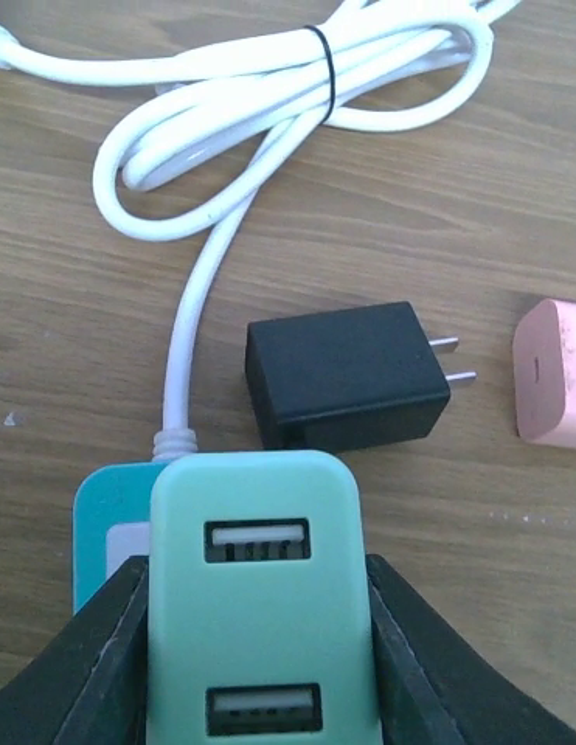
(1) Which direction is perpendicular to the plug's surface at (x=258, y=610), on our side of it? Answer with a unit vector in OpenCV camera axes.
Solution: (0.07, -0.30, -0.95)
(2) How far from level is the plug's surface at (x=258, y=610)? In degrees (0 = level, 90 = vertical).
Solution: 7 degrees
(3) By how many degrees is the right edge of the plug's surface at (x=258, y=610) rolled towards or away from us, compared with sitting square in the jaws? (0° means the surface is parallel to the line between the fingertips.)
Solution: 2 degrees away from us
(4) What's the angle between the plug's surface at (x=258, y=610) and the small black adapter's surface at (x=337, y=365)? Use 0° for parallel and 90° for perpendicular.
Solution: 16 degrees
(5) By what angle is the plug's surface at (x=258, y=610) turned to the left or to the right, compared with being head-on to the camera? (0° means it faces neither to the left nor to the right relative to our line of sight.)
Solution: 2 degrees to the right
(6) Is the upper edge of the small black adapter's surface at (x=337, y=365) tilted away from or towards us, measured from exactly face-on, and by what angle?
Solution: 35 degrees away from us
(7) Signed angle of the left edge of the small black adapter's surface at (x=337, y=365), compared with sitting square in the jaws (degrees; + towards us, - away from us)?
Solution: 5
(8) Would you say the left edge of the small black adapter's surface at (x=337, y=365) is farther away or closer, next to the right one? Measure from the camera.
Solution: Closer
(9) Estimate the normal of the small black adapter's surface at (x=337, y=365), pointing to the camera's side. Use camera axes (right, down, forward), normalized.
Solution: (0.12, -0.55, -0.82)
